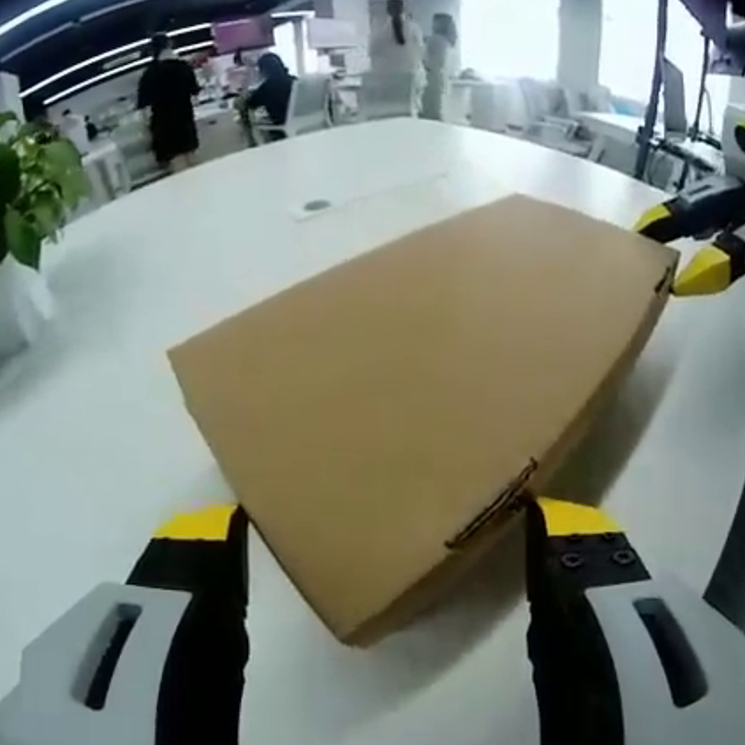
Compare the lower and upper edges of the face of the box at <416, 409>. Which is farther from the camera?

The upper edge.

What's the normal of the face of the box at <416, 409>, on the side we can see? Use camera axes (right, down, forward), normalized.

x=-0.12, y=-0.69, z=-0.71

